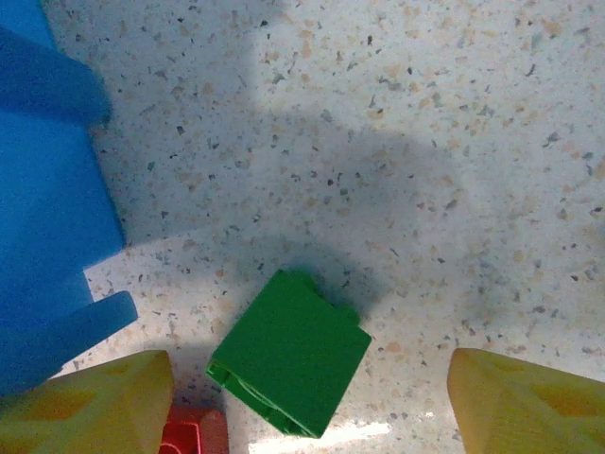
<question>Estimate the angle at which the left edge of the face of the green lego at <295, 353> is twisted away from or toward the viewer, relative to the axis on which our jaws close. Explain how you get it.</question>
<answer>Normal (right, down, forward): x=0.29, y=-0.39, z=-0.88
Line between the fingertips: x=1.00, y=-0.01, z=-0.01
Result: 18 degrees toward the viewer.</answer>
